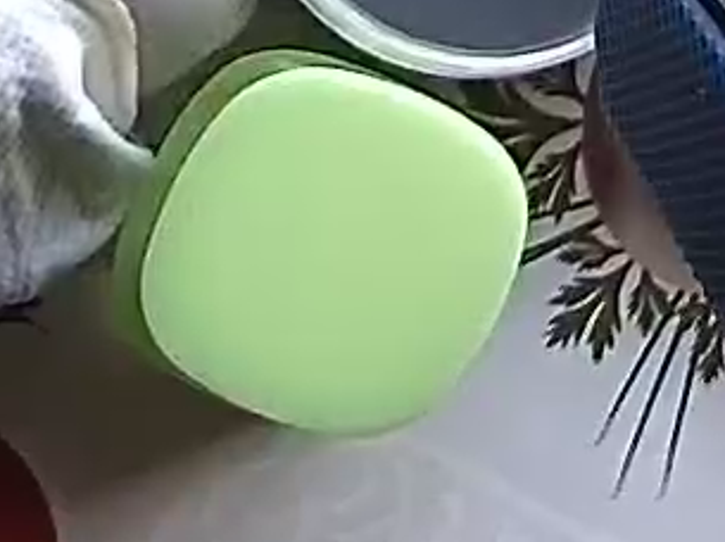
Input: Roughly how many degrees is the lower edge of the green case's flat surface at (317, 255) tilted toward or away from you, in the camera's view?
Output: 4° away from me
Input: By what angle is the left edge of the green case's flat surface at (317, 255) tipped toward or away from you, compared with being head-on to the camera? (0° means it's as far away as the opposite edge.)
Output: 6° toward me
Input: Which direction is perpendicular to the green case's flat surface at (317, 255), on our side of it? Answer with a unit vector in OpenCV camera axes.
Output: (0.13, 0.07, -0.99)
